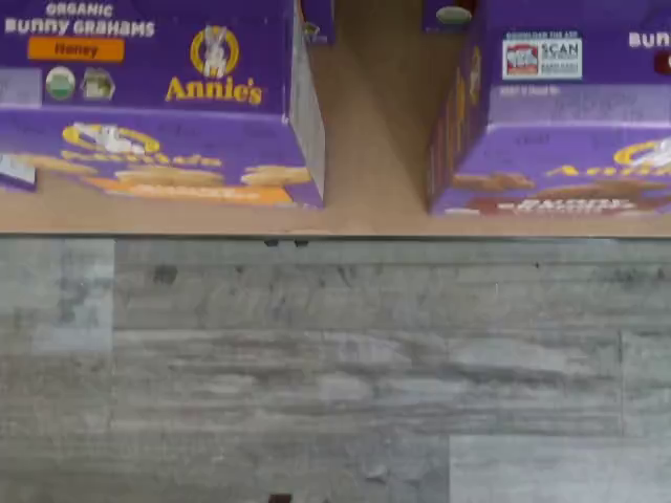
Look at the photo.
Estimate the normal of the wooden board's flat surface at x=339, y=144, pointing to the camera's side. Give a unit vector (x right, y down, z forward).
(-0.03, -0.05, -1.00)
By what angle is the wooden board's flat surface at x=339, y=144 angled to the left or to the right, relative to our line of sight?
2° left
